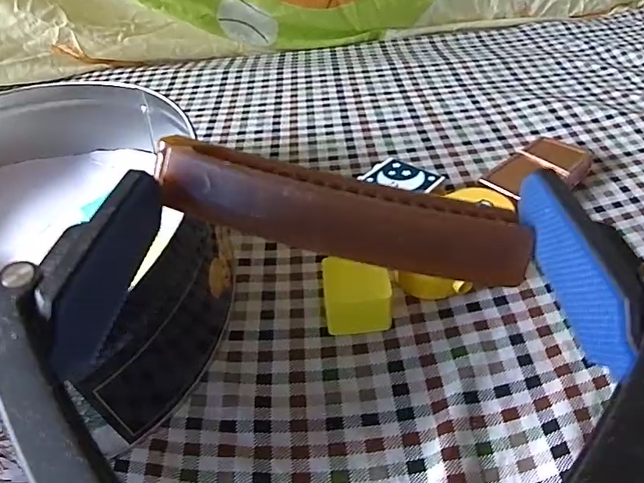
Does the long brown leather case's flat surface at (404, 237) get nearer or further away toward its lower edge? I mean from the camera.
Further away.

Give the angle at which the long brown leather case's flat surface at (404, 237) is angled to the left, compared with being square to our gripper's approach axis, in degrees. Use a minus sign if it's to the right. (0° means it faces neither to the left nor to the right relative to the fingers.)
9

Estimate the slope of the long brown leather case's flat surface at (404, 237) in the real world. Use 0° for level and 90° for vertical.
58 degrees.

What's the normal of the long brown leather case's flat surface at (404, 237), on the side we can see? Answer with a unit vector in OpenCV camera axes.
[-0.17, 0.20, -0.97]

